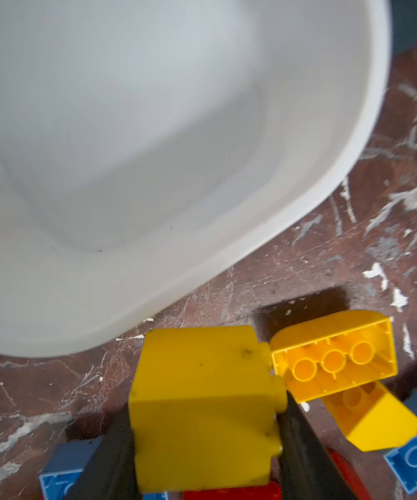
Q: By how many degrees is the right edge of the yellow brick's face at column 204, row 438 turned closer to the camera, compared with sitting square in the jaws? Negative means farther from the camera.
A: -3
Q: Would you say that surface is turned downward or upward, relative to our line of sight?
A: down
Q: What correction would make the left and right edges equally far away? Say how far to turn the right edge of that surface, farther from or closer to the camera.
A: turn it 3 degrees closer to the camera
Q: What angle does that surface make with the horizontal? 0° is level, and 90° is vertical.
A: 4 degrees
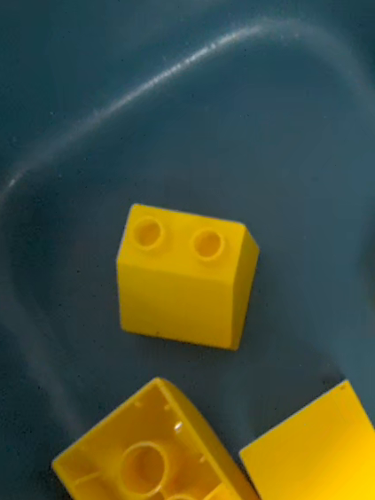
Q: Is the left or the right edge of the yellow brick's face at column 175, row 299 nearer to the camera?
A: right
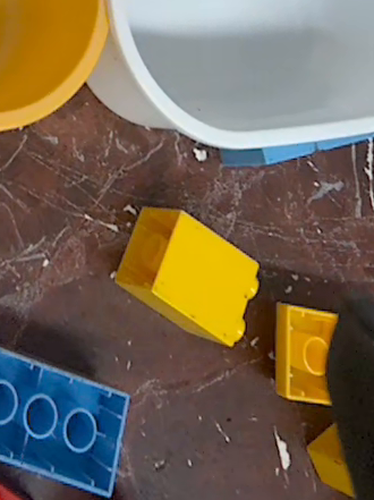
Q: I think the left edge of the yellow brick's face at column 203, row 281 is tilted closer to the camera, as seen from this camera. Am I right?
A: yes
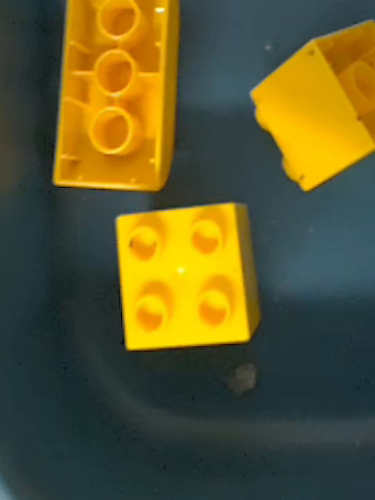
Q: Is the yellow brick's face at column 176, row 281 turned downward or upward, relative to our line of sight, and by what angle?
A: 5 degrees down
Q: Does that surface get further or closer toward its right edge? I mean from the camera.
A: closer
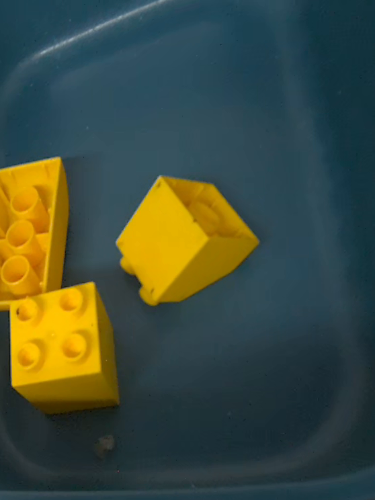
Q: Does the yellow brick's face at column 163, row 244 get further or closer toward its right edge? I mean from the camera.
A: closer
